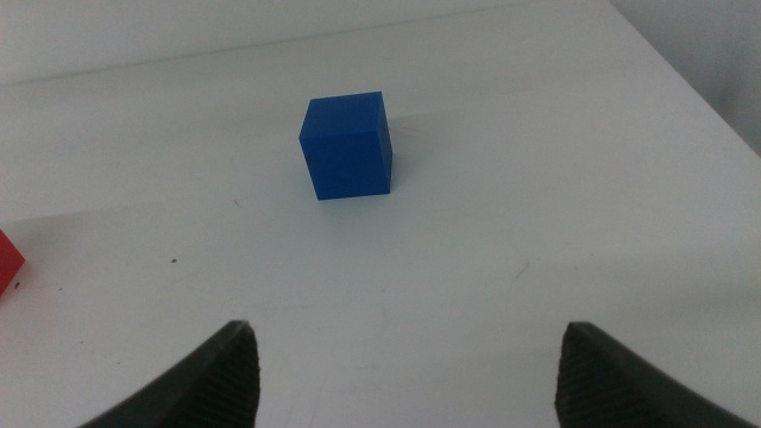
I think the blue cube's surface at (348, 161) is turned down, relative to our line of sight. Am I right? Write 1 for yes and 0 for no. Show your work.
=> Normal (right, down, forward): x=-0.02, y=0.65, z=-0.76
Result: 1
